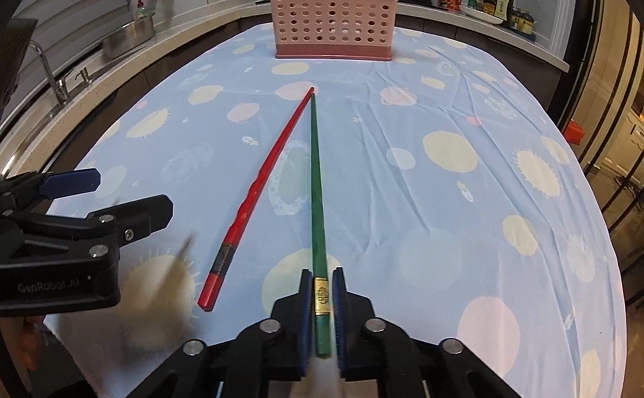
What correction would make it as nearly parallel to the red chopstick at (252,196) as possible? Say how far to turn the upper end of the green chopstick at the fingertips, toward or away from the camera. Turn it 3 degrees toward the camera.
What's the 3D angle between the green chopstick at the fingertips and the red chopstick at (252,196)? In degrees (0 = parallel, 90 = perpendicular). 15 degrees.
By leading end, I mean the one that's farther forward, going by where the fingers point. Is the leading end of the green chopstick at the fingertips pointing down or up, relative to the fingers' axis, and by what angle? 39 degrees up.
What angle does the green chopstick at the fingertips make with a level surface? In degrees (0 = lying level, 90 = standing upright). 1 degree.
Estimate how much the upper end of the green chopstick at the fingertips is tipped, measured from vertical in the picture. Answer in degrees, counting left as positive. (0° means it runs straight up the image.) 3
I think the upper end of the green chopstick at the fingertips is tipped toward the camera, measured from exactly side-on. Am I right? No.
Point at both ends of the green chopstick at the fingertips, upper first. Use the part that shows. (313,93) and (324,357)
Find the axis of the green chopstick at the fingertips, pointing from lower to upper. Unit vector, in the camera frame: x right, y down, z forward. x=-0.04, y=-0.76, z=0.64
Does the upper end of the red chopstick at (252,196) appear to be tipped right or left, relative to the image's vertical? Right.
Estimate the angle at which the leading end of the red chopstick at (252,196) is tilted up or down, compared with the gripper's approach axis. 40 degrees up.
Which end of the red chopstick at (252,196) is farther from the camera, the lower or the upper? The upper end.
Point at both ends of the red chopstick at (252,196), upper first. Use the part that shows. (313,87) and (203,310)
